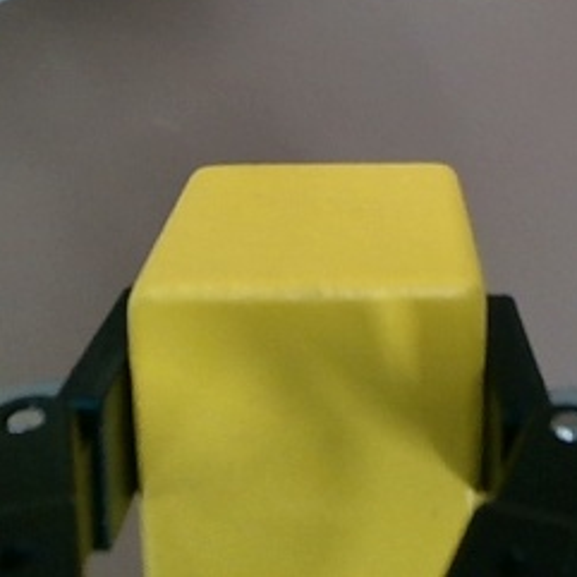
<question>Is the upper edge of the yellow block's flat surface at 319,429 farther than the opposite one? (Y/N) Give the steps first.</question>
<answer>Normal (right, down, forward): [-0.08, 0.42, -0.90]
Result: N</answer>
